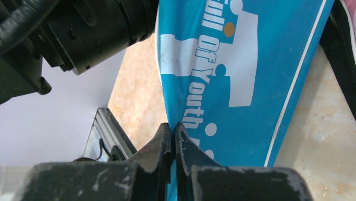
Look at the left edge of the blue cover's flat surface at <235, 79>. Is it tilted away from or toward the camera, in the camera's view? Toward the camera
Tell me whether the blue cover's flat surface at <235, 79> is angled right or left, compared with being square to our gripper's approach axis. Right
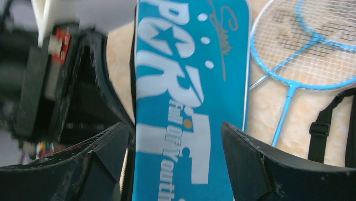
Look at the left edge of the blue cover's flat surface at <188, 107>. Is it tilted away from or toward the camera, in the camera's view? Toward the camera
